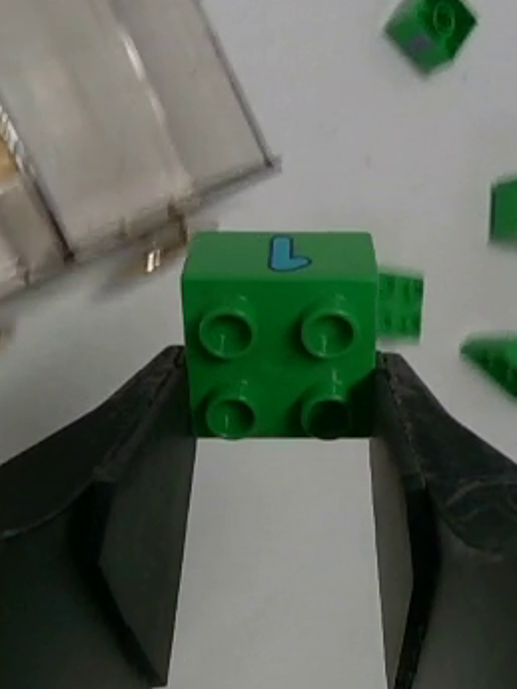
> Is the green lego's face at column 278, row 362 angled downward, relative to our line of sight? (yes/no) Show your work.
Normal (right, down, forward): (-0.09, 0.47, -0.88)
Result: Yes
